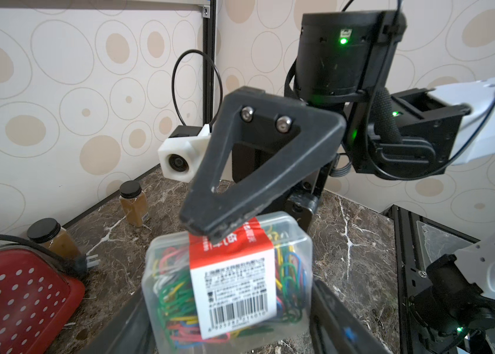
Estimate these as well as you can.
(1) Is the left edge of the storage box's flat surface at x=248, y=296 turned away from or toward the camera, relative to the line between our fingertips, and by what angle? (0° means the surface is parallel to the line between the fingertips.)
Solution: 13° toward the camera
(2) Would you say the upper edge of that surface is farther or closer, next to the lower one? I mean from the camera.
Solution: closer
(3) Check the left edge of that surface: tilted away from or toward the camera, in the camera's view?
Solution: toward the camera
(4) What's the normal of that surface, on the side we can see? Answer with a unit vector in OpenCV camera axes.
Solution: [0.30, 0.21, -0.93]
